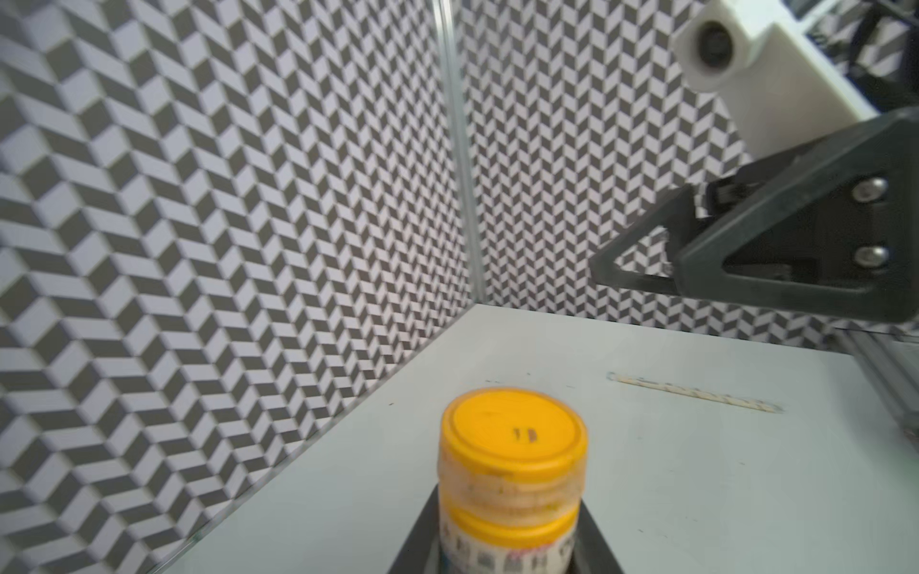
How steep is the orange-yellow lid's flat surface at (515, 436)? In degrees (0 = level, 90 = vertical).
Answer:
11°
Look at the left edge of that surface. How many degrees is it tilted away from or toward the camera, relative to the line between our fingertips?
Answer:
3° toward the camera
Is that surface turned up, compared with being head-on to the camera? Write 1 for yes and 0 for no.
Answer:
1
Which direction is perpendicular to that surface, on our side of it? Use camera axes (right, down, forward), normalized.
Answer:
(0.03, -0.96, -0.29)
